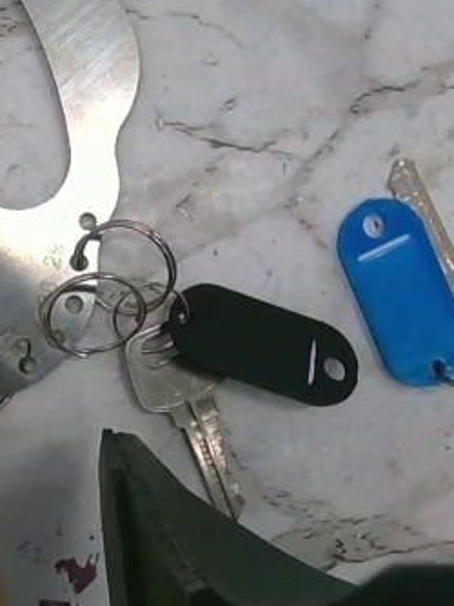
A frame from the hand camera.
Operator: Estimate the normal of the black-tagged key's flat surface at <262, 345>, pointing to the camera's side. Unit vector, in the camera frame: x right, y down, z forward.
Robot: (0.38, -0.17, -0.91)
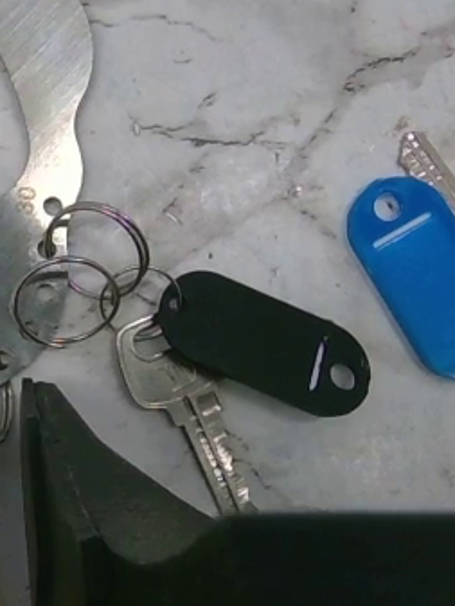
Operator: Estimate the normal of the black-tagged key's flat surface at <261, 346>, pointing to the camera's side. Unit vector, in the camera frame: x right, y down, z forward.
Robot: (0.30, -0.18, -0.94)
